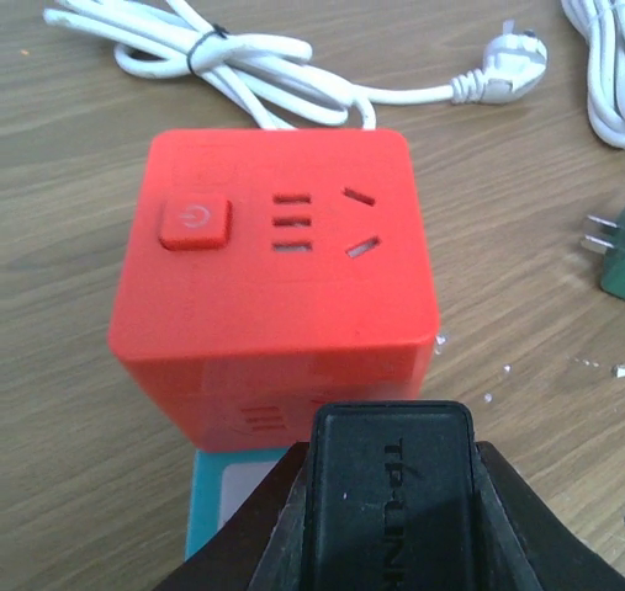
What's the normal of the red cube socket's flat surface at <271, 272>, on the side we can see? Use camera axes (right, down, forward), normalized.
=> [-0.04, -0.52, -0.85]
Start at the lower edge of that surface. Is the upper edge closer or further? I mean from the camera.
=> Further.
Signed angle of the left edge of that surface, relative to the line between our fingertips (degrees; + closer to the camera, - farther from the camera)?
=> 6
